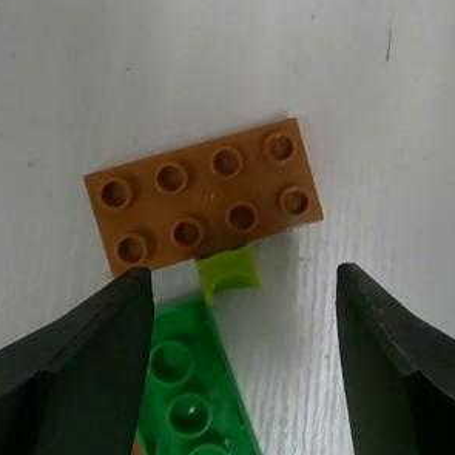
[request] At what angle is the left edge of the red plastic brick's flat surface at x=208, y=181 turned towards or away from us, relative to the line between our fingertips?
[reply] towards us by 7°
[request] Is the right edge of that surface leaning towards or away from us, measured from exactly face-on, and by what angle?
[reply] away from us by 2°
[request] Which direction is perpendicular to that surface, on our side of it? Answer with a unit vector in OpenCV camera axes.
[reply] x=0.06, y=0.06, z=-1.00
